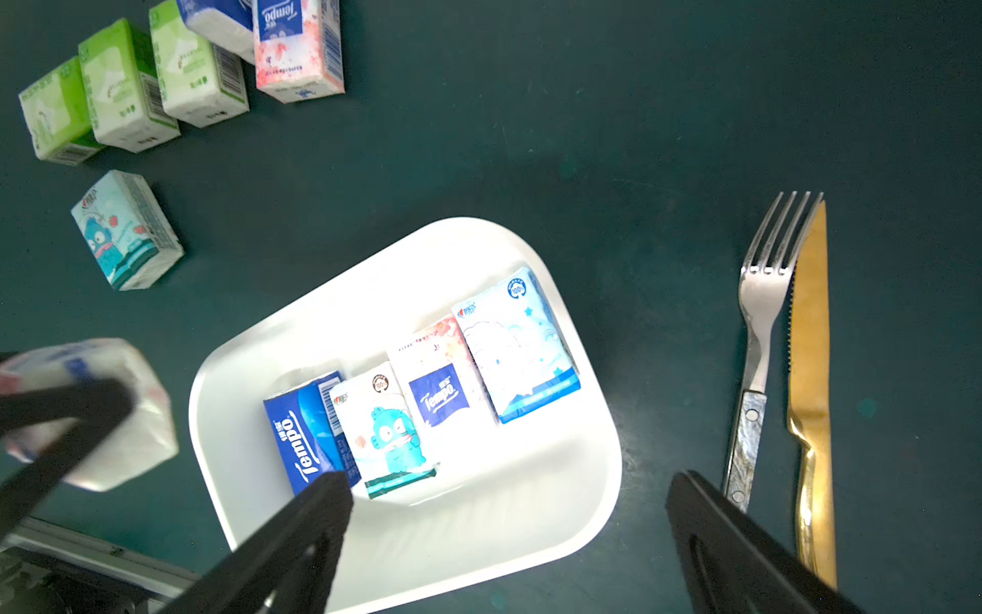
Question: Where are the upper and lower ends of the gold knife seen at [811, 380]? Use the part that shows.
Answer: [806, 203] and [817, 582]

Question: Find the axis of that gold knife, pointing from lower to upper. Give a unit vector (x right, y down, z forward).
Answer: (-0.05, -1.00, -0.03)

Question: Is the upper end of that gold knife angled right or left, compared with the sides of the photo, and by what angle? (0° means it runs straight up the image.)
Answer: 2 degrees left

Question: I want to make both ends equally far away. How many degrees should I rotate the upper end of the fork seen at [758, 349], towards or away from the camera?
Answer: turn it 4 degrees away from the camera

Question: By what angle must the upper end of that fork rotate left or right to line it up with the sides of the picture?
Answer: turn it 8 degrees left

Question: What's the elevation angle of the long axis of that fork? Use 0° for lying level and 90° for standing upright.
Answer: 2 degrees

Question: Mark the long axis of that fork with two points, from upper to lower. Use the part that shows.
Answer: [781, 191] and [734, 508]

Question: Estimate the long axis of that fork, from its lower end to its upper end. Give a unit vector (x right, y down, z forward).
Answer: (0.13, -0.99, -0.05)

